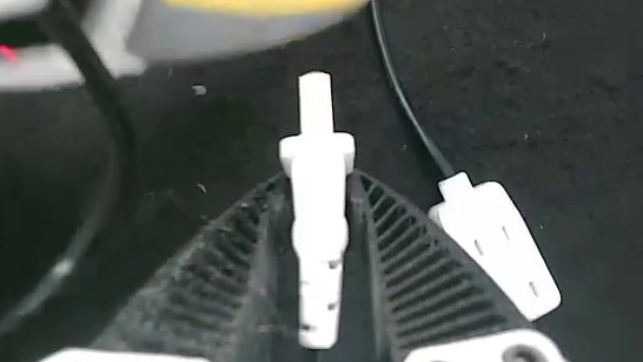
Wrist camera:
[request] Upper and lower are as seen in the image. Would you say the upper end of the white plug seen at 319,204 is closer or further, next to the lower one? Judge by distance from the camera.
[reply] further
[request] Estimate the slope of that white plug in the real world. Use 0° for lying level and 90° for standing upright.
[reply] 15°
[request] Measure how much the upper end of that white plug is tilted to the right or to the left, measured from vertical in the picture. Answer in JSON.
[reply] {"direction": "left", "degrees": 1}
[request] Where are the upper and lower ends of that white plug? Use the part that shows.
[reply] 315,72 and 323,348
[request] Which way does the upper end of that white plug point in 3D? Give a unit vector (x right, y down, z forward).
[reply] [-0.03, -0.93, 0.36]
